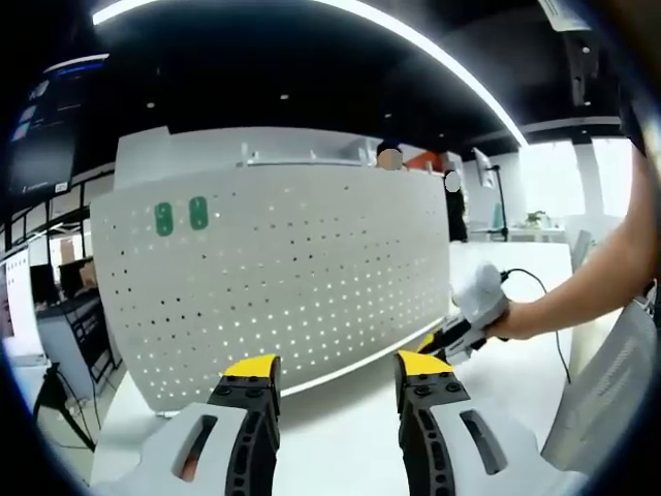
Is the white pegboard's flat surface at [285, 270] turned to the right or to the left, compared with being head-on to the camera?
Right.
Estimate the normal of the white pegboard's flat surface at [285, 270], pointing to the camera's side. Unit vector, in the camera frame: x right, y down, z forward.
[0.46, 0.03, -0.89]
